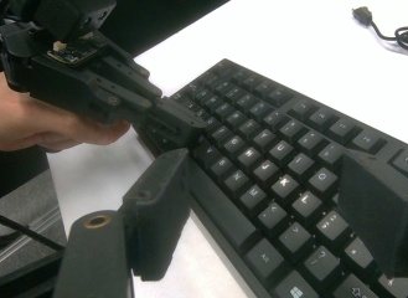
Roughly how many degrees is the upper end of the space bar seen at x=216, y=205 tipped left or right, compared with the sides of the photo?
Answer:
left by 38°
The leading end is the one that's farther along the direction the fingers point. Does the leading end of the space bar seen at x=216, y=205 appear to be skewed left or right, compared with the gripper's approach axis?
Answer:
left
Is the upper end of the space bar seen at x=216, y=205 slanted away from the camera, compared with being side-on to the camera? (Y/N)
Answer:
Y
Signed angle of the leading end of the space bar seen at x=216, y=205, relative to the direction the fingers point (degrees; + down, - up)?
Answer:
-17
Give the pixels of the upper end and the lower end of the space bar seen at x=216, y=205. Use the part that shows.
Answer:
x=185, y=165 and x=249, y=246
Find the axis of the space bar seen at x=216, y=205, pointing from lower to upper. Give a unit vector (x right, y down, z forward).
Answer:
x=-0.45, y=-0.48, z=0.75
